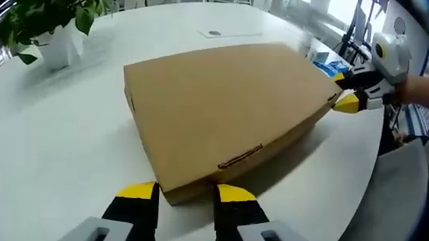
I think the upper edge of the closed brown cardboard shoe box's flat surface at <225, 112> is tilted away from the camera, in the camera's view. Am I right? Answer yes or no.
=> Yes
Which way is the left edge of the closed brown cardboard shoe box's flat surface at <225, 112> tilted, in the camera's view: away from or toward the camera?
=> Toward
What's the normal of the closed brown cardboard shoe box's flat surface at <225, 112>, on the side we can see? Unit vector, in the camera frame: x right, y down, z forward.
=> x=0.15, y=-0.61, z=-0.78
